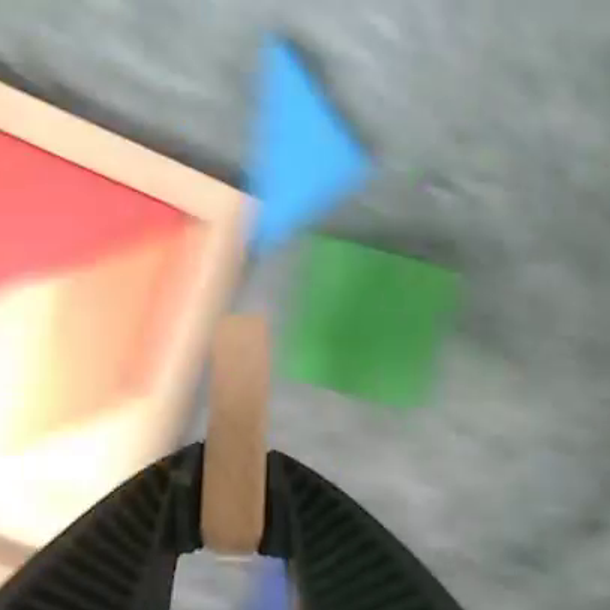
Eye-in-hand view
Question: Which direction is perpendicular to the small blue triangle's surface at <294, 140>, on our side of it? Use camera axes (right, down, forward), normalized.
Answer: [0.04, 0.20, -0.98]

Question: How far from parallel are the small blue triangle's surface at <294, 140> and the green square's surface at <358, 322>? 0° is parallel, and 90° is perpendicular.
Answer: 2°

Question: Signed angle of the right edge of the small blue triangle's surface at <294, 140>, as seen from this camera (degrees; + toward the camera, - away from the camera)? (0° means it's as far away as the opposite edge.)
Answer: -2

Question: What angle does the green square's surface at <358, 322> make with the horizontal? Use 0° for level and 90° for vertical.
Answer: 2°

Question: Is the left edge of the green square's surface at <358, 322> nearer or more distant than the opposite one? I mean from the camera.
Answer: nearer

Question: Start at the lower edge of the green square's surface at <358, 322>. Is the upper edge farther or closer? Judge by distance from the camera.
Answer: closer

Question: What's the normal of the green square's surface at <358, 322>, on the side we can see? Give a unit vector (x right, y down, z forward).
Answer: [0.08, 0.18, -0.98]

